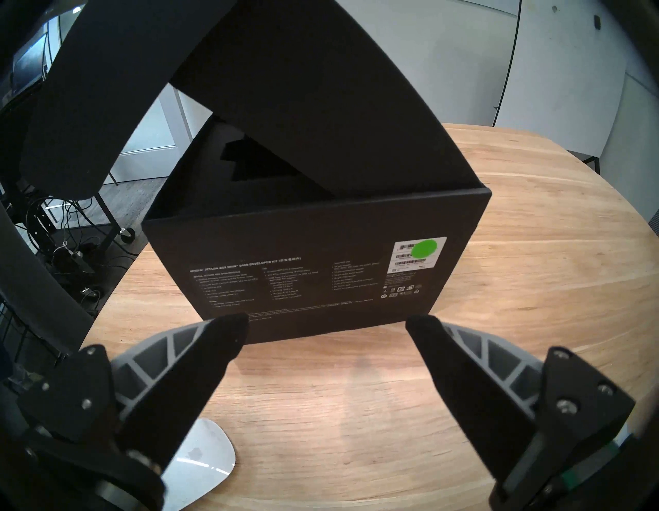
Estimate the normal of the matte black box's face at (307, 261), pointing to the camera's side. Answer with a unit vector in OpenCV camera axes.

[0.16, 0.72, -0.68]

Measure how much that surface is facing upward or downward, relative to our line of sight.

downward by 47°

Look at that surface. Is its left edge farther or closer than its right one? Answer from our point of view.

closer

